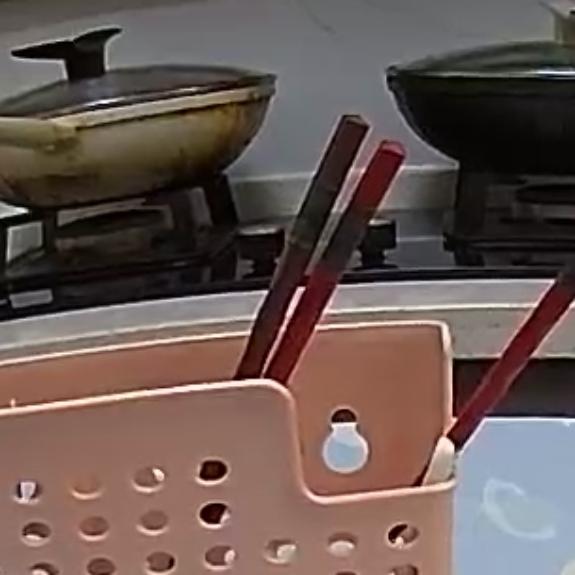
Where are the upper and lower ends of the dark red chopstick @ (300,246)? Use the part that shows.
(357,115) and (247,380)
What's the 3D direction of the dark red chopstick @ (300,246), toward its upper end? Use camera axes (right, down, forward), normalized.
(0.34, -0.91, -0.25)
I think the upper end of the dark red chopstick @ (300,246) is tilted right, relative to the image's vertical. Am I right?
Yes.
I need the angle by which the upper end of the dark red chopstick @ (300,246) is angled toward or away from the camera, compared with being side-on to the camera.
12° toward.
